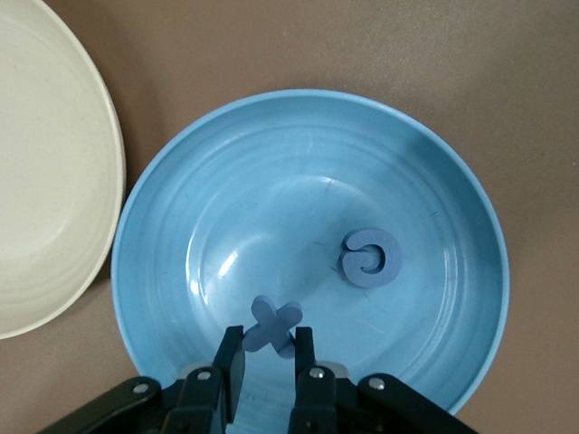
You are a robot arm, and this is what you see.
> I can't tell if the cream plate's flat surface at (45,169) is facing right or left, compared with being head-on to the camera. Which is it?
Left.
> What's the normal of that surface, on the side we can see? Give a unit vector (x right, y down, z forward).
x=-0.13, y=0.15, z=-0.98
